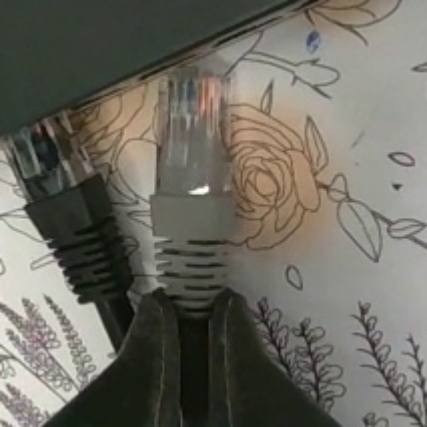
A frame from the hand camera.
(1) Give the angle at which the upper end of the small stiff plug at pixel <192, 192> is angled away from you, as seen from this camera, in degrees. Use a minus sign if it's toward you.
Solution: -2
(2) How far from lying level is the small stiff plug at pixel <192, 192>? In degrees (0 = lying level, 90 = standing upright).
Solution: 12°.
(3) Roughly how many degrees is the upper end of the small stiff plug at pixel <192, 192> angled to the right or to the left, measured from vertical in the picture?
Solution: 1° left.
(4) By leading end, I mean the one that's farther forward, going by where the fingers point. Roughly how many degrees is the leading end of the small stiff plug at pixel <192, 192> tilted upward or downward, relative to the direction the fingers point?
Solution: 43° up.
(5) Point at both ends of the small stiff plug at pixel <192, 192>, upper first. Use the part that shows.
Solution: <190, 67> and <193, 317>
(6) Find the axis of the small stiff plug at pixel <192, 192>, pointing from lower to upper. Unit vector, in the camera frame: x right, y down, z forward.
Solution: (-0.01, -1.00, -0.05)
